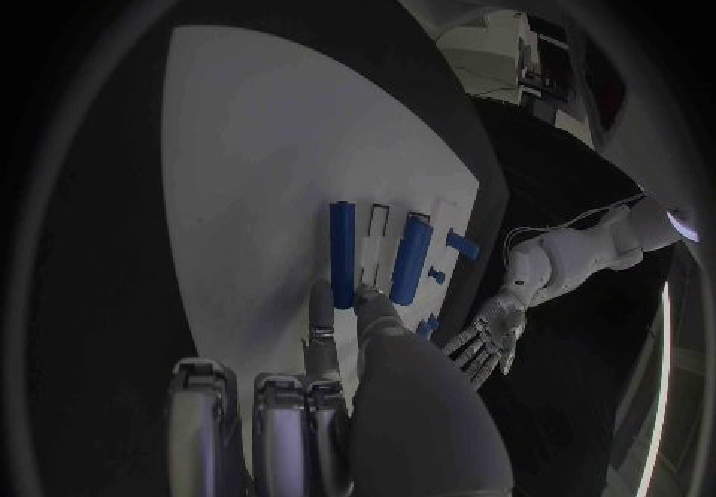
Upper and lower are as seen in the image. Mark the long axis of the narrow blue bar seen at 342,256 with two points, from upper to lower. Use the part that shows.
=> 342,202 and 342,309
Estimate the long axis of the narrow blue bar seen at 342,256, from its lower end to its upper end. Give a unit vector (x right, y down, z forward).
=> x=0.04, y=-0.95, z=-0.31
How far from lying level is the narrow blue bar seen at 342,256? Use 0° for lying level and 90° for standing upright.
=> 2°
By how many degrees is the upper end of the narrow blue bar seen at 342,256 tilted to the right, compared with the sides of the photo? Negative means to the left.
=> 0
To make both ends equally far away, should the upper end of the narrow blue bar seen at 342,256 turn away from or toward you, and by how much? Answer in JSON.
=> {"turn": "away", "degrees": 21}
